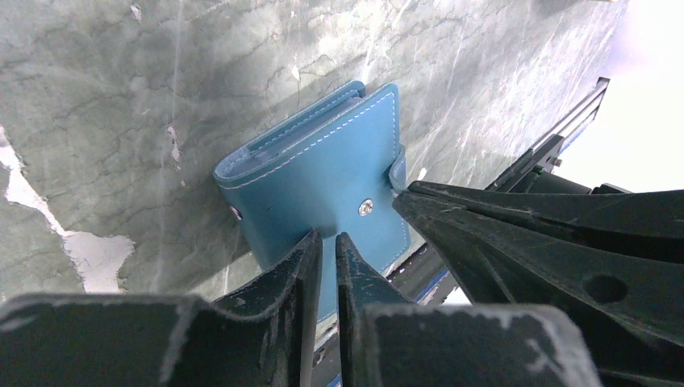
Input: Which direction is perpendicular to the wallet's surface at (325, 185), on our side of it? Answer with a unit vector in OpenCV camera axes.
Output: (0.63, 0.45, -0.63)
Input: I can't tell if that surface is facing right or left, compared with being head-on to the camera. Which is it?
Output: right
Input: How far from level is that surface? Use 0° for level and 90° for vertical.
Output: 5 degrees
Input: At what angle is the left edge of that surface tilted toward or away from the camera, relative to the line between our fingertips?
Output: 39 degrees toward the camera
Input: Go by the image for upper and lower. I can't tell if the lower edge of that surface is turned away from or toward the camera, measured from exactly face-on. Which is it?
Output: away from the camera
